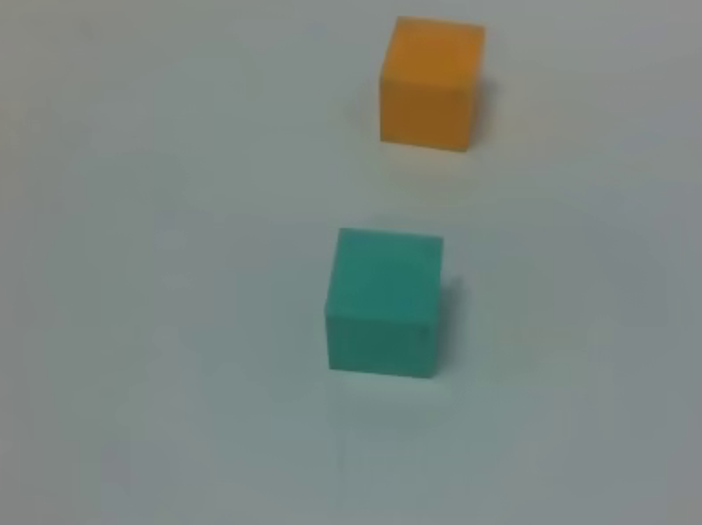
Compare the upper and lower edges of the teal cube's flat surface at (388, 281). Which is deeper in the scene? upper
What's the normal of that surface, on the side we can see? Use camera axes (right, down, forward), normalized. [0.00, -0.61, -0.79]
